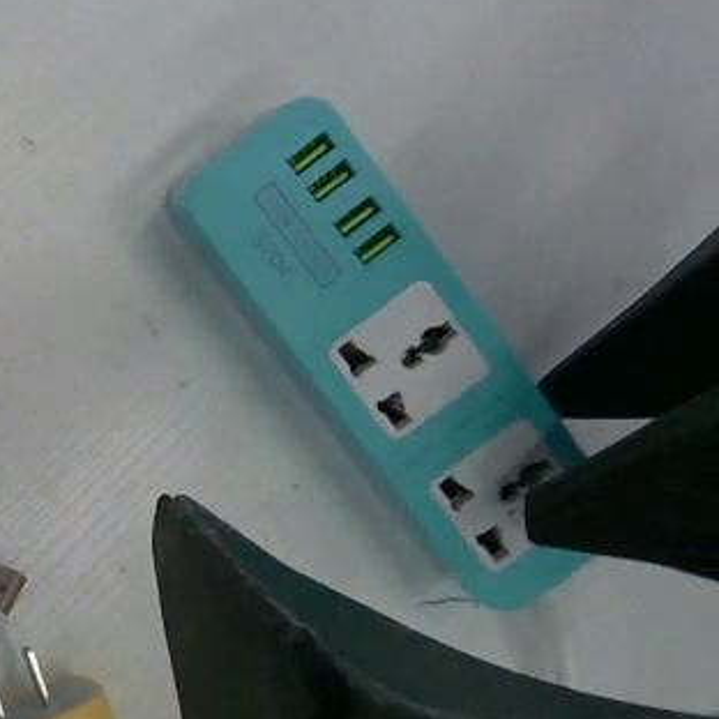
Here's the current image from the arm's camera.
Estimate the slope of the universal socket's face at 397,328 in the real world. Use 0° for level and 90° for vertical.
9 degrees
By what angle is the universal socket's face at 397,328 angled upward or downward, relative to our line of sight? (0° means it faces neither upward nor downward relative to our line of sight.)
Up by 6 degrees
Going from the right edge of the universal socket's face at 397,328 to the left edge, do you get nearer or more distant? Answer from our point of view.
Nearer
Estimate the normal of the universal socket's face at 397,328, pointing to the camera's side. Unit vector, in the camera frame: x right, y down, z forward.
x=0.49, y=-0.05, z=-0.87
